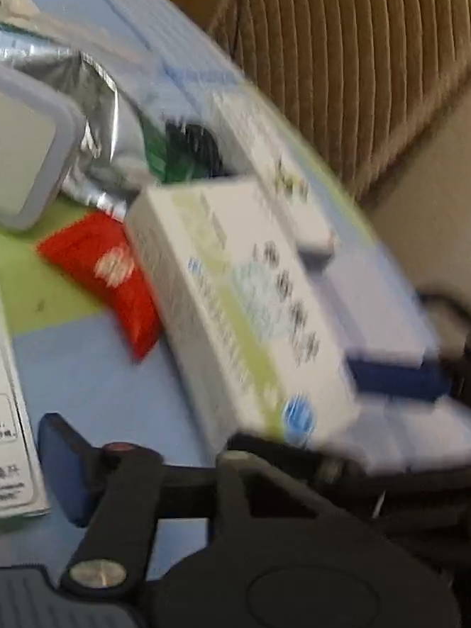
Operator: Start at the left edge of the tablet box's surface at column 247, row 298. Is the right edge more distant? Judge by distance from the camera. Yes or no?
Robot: Yes
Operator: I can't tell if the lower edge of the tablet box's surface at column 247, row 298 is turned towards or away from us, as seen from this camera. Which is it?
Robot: Towards us
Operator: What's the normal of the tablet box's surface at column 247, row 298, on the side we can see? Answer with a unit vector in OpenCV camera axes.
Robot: (0.55, -0.35, -0.76)
